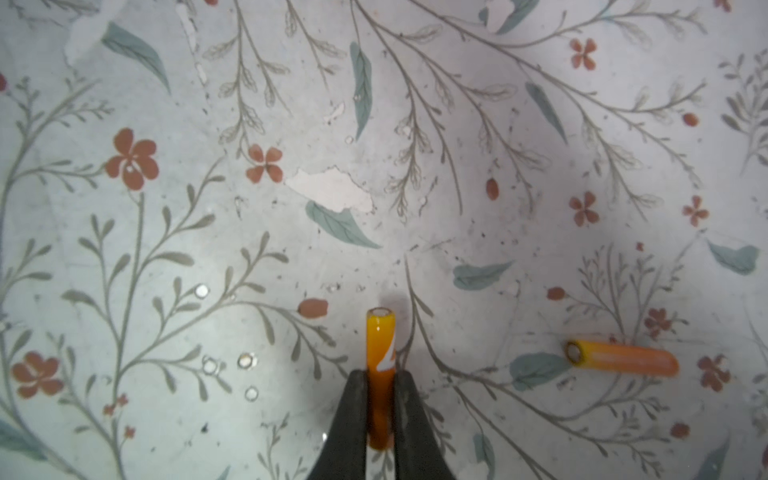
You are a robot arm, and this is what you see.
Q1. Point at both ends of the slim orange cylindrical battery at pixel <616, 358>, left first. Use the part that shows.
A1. <565, 351> and <678, 366>

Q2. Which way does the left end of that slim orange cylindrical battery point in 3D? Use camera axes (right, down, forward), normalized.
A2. (-0.98, -0.15, -0.11)

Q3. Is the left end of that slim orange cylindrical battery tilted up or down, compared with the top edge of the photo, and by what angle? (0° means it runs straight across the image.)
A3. Up by 7 degrees.

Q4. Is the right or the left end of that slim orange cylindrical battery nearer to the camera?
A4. Left.

